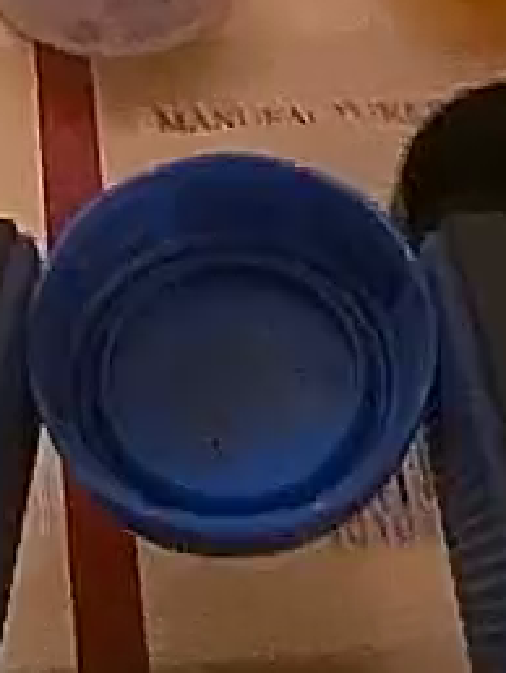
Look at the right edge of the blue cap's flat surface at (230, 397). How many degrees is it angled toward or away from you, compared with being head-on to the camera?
away from me by 6°

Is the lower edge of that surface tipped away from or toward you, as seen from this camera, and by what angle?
toward me by 8°

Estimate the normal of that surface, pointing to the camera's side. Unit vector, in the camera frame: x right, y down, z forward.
x=0.11, y=-0.17, z=-0.98

